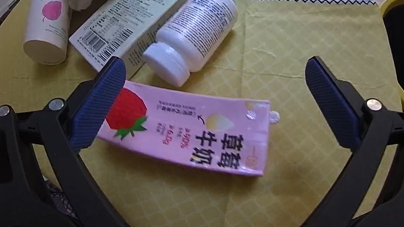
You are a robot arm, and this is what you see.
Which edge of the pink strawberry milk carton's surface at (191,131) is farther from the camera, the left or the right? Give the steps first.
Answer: Normal (right, down, forward): x=-0.16, y=-0.31, z=-0.94
Result: Left.
